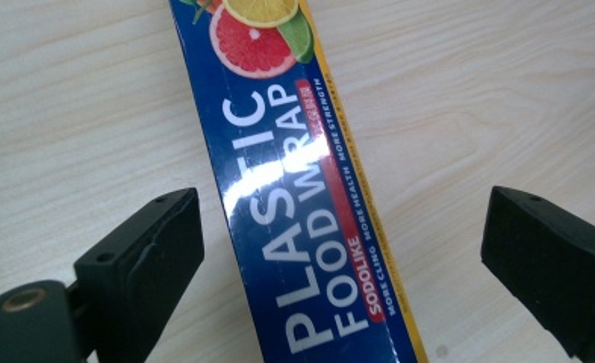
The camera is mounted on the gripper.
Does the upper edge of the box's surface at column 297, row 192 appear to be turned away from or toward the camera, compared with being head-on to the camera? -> away from the camera
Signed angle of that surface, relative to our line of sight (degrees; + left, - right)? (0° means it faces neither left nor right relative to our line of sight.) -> -5
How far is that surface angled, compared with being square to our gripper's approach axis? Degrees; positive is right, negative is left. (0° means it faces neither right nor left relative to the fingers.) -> 8
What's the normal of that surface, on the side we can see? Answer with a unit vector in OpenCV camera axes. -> x=0.08, y=-0.21, z=-0.97
